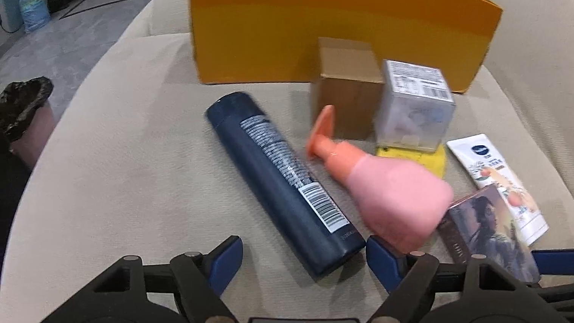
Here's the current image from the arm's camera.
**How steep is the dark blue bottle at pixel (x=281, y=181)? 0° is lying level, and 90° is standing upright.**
5 deg

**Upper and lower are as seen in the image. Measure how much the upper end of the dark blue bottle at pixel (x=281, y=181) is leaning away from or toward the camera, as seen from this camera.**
27 deg away

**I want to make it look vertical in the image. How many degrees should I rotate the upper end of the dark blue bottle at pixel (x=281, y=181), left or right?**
Turn it 35 deg right

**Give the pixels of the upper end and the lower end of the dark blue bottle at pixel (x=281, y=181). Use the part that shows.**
(x=222, y=96) and (x=342, y=265)

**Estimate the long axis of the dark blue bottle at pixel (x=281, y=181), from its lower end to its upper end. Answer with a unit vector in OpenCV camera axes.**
[-0.54, -0.72, 0.43]

